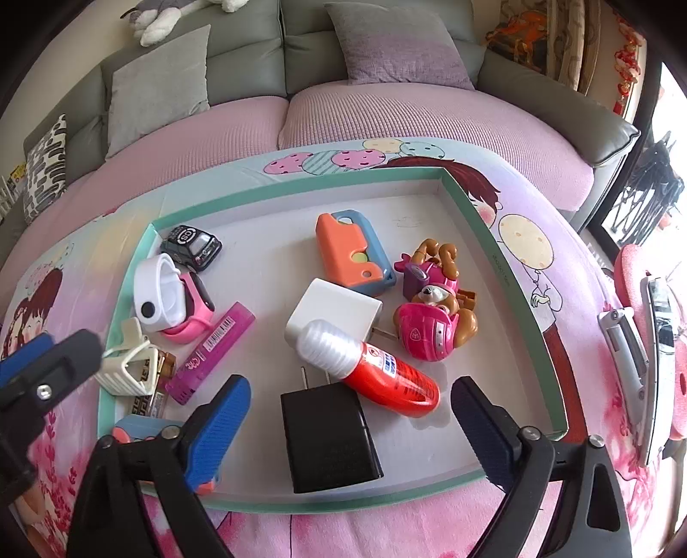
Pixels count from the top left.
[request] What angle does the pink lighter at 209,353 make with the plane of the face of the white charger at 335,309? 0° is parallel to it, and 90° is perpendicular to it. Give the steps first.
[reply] Ends: lower 173,399; upper 247,308
Axis, upper to lower (right, down, forward): (-0.59, 0.69, -0.42)
Other normal: (-0.05, -0.59, -0.81)
Result: 2°.
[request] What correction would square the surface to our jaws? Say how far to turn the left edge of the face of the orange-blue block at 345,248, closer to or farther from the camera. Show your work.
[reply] Normal (right, down, forward): (0.01, -0.58, -0.81)
Line between the fingertips: (1.00, 0.00, -0.02)
Result: Turn it 1° farther from the camera.
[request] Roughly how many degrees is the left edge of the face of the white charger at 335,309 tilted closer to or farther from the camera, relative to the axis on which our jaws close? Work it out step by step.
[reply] Normal (right, down, forward): (-0.05, -0.59, -0.81)
Line between the fingertips: (1.00, 0.00, -0.02)
Result: 2° farther from the camera.
